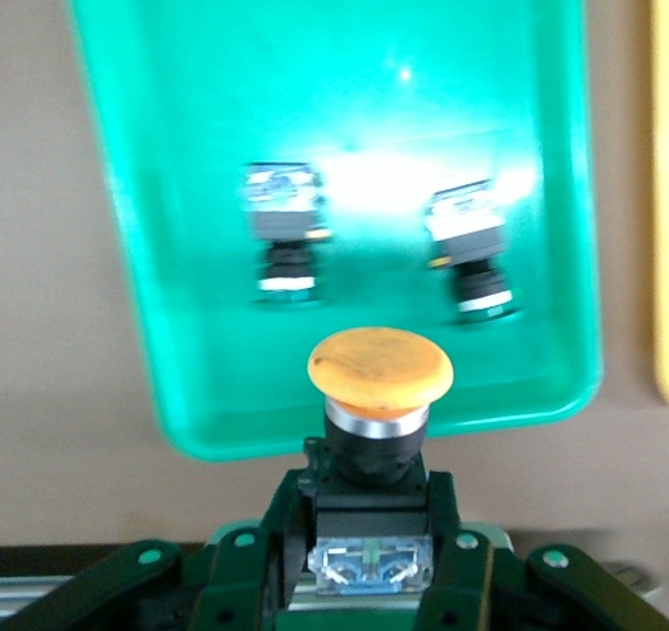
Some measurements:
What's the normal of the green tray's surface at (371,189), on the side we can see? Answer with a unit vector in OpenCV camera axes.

x=-0.11, y=0.18, z=-0.98

